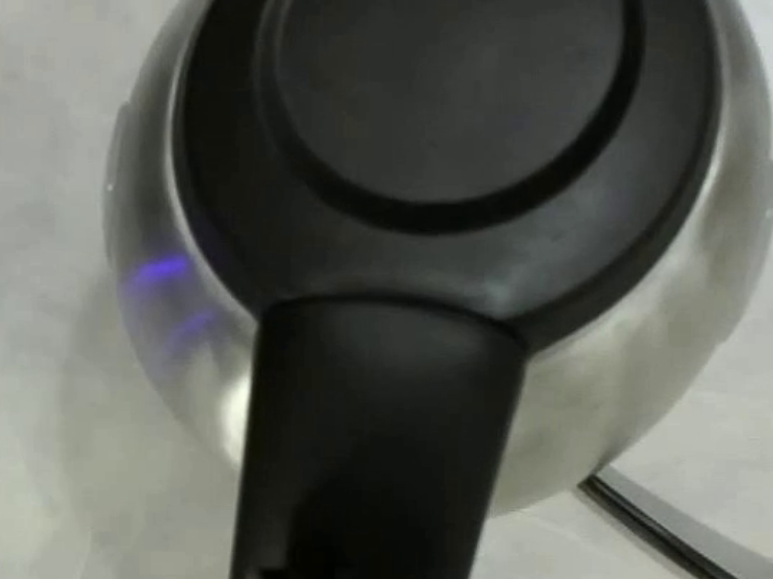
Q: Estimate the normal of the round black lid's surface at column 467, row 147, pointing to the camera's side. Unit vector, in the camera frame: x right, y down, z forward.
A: [0.02, -0.26, -0.97]
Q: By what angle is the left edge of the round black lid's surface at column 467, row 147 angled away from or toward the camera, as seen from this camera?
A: 5° toward
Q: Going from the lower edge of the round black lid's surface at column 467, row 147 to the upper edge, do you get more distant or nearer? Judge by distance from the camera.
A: more distant
